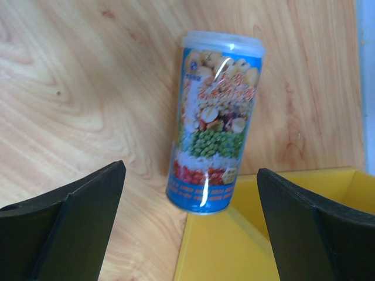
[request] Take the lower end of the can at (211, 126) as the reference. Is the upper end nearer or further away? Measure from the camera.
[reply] nearer
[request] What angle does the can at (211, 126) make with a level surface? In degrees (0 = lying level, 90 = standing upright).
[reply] 0°
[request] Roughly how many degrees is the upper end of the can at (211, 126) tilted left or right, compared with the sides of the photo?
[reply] 10° right
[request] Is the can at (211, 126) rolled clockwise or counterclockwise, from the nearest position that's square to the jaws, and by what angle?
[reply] 9° clockwise
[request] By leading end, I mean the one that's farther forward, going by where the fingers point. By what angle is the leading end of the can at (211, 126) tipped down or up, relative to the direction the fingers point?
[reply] 59° up
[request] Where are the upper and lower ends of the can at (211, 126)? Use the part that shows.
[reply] (228, 33) and (195, 213)
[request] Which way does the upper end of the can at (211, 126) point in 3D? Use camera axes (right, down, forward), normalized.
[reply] x=0.14, y=-0.94, z=-0.32
